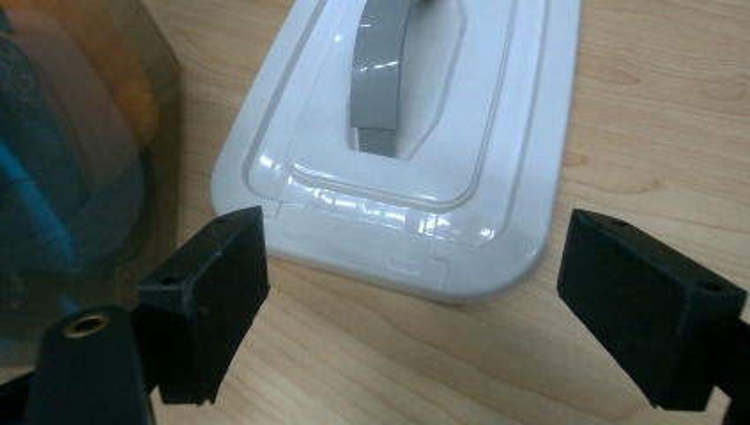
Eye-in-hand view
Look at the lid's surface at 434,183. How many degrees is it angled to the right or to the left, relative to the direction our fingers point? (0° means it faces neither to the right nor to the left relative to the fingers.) 10 degrees to the left
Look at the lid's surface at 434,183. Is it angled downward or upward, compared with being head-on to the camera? upward
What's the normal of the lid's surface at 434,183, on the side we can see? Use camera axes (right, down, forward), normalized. x=-0.12, y=-0.41, z=-0.90
